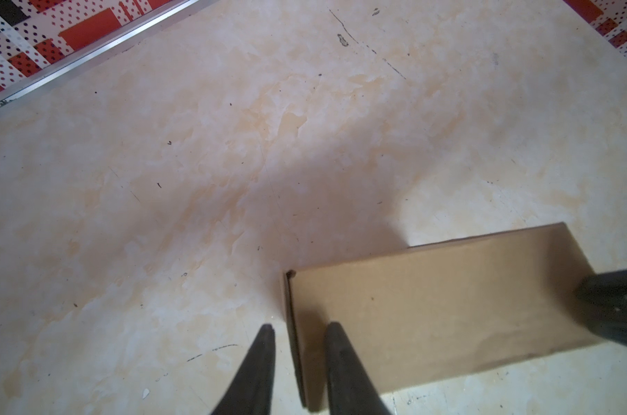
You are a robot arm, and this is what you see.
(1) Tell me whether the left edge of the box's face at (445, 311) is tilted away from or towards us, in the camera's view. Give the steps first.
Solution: Normal (right, down, forward): (0.15, -0.25, -0.96)
Result: towards
